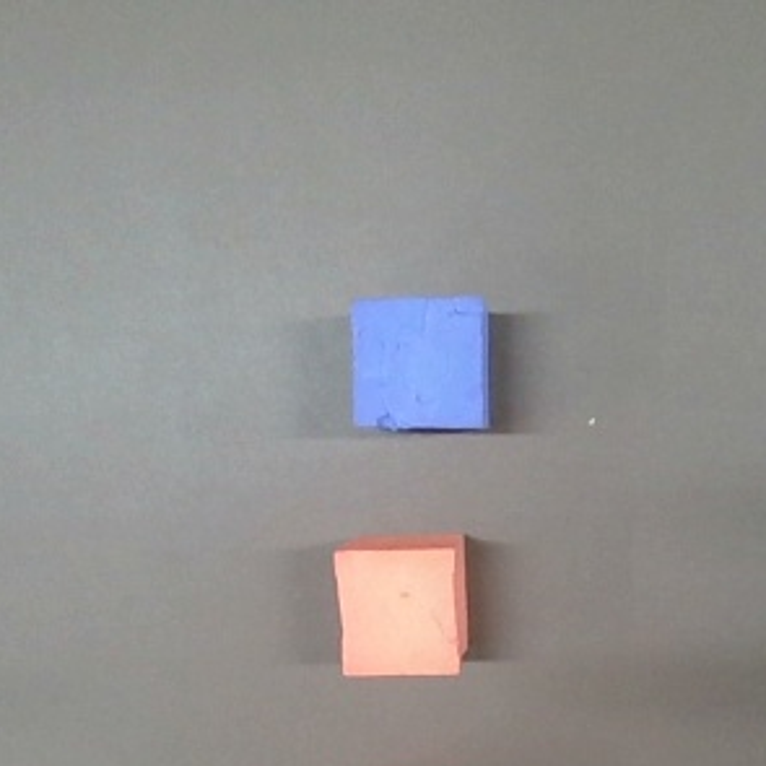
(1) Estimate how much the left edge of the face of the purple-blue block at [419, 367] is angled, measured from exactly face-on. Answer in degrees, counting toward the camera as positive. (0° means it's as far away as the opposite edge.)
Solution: -7
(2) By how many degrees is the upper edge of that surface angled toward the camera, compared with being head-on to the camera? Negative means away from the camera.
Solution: -2
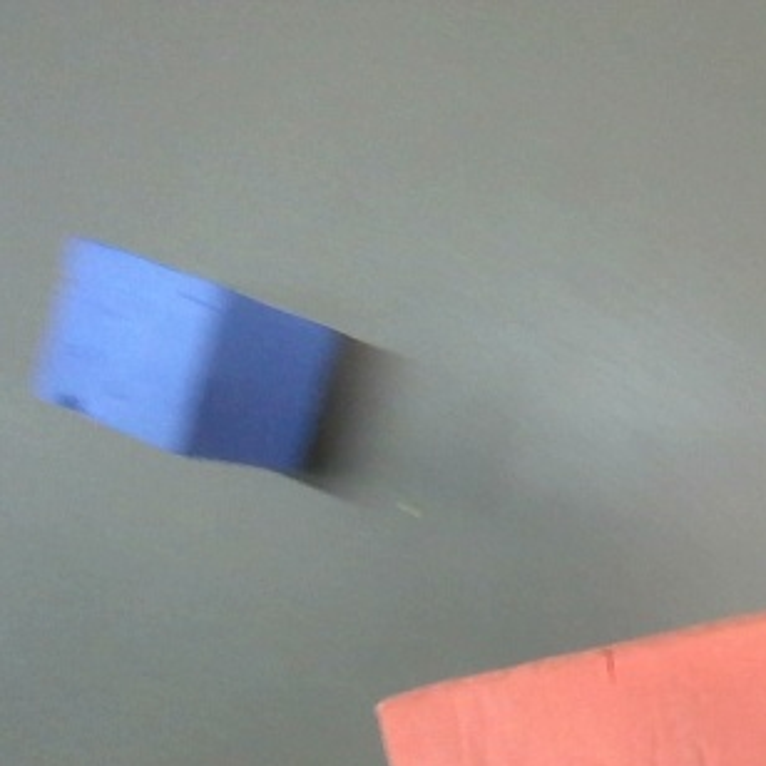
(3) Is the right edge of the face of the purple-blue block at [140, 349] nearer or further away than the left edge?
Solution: Nearer.
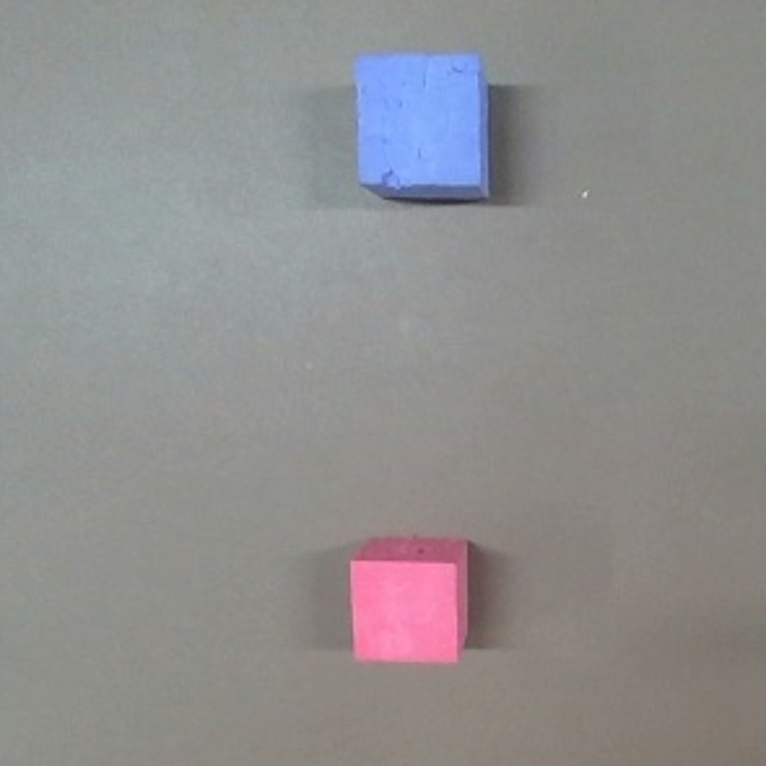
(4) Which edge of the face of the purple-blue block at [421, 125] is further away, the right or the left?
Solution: Left.
